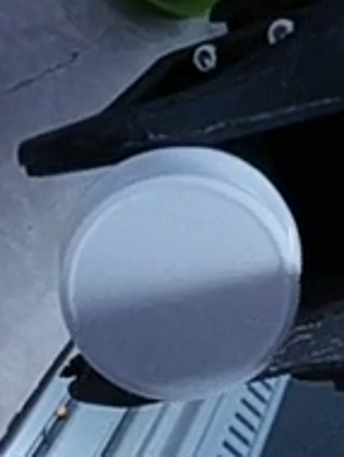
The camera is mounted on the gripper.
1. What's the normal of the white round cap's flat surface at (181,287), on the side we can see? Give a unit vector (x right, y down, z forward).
x=-0.01, y=0.12, z=-0.99
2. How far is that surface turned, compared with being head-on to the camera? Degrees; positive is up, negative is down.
-11
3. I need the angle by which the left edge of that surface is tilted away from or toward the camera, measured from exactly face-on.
0 degrees
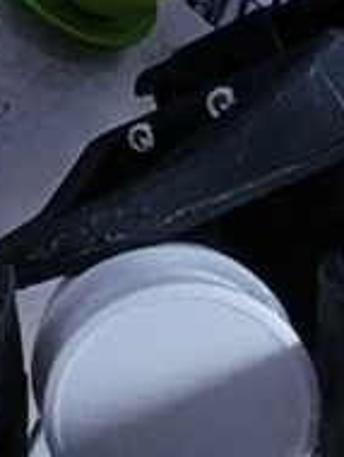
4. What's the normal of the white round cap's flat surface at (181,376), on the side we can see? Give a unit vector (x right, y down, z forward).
x=0.12, y=0.08, z=-0.99
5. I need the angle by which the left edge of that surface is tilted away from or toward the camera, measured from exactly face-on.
8 degrees toward the camera
